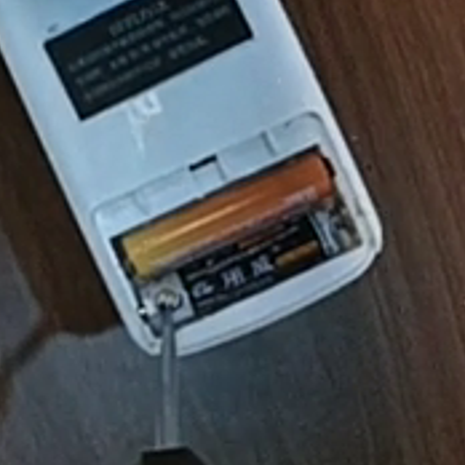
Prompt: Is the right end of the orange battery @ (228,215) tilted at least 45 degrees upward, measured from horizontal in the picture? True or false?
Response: false

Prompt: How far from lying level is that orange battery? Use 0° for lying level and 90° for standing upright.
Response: 17 degrees

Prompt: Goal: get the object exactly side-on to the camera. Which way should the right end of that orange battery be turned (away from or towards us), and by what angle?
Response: turn it towards us by 2 degrees

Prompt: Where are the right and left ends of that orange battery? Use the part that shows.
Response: (329,168) and (126,262)

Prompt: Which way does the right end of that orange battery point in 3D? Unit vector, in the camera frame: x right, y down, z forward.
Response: [0.91, -0.42, 0.03]

